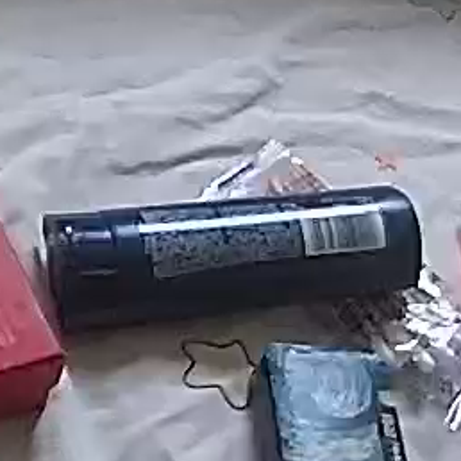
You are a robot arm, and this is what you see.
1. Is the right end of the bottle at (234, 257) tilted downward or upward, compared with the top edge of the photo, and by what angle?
up by 5°
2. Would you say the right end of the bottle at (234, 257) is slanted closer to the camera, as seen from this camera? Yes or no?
no
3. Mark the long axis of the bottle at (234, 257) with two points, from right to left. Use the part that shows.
(421, 239) and (45, 275)
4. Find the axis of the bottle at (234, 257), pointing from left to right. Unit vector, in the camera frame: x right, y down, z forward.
(0.95, -0.09, 0.30)
